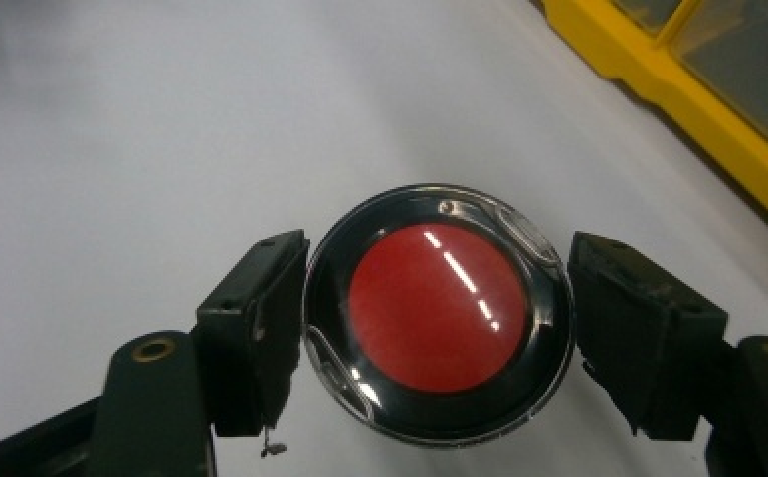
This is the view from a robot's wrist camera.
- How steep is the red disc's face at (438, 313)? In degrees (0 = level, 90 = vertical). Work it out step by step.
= Normal (right, down, forward): (-0.05, -0.47, -0.88)
Up: (0.00, -0.42, -0.91)
Result: 4°
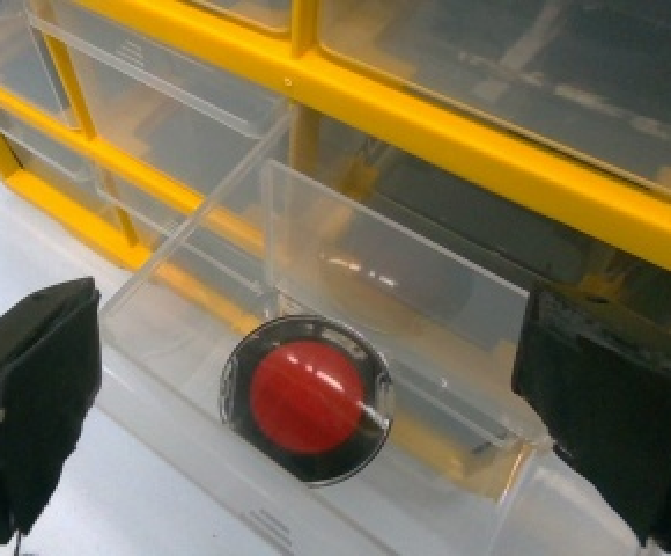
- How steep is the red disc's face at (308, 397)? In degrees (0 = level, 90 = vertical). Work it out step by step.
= Normal (right, down, forward): (-0.02, -0.33, -0.94)
Up: (0.11, -0.51, -0.85)
Result: 14°
